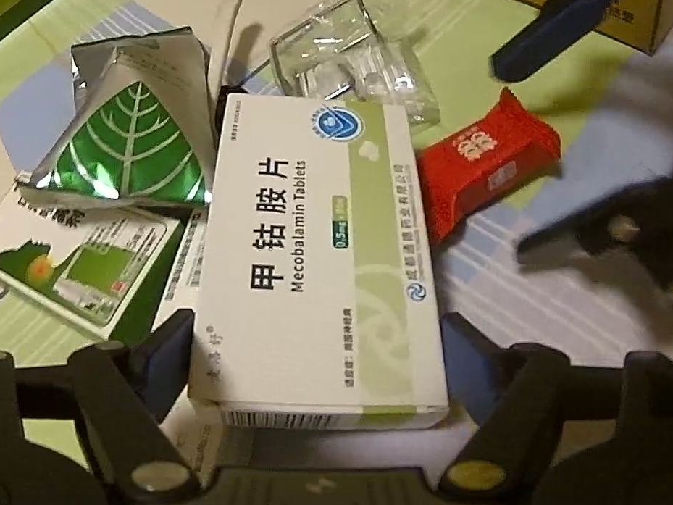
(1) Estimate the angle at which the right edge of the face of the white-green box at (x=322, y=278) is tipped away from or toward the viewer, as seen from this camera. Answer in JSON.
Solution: {"direction": "away", "degrees": 5}
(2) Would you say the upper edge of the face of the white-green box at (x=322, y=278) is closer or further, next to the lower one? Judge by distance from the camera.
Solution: Further.
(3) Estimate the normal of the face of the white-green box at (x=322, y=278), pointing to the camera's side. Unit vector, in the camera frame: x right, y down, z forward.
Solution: (0.09, -0.52, -0.85)
